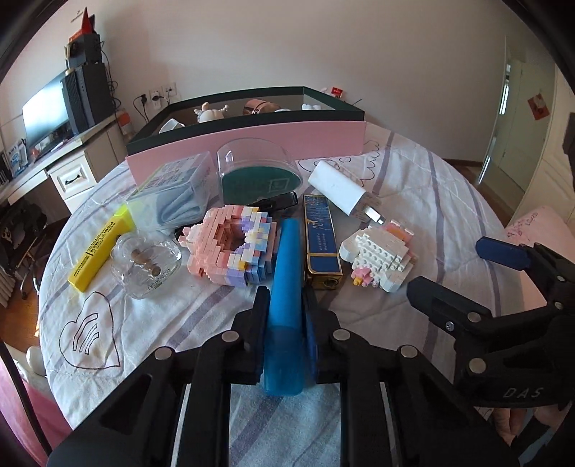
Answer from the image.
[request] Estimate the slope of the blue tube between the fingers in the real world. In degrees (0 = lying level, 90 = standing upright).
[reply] 2 degrees
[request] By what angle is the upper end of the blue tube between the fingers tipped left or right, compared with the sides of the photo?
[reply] right by 3 degrees
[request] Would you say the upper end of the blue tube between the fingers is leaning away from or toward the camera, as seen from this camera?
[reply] away
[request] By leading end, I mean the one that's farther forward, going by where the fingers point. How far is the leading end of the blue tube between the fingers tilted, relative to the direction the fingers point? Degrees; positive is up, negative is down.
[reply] 31
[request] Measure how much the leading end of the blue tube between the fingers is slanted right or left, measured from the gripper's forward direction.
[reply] right by 4 degrees
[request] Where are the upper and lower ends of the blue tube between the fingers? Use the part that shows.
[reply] (290, 218) and (281, 395)
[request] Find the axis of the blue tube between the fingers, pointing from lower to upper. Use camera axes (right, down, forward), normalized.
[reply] [0.04, -0.71, 0.70]
